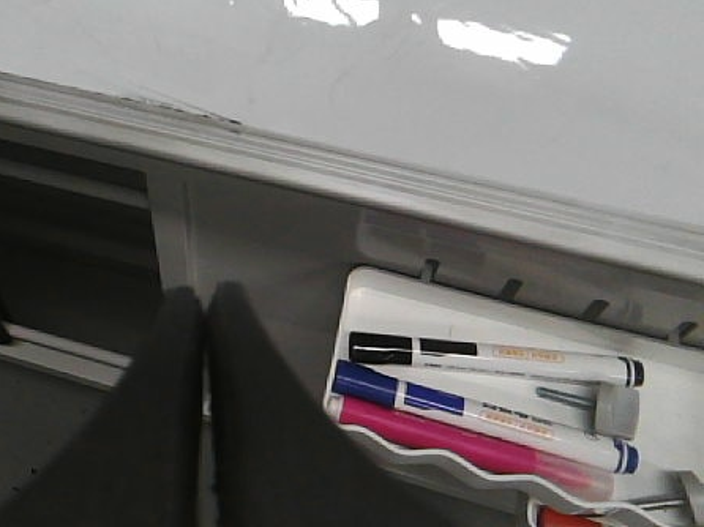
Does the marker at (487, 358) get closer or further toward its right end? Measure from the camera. further
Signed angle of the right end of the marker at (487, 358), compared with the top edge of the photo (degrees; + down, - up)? 5
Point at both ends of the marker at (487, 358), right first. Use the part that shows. (643, 373) and (349, 345)
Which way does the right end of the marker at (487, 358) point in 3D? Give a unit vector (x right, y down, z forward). x=0.99, y=0.07, z=0.10
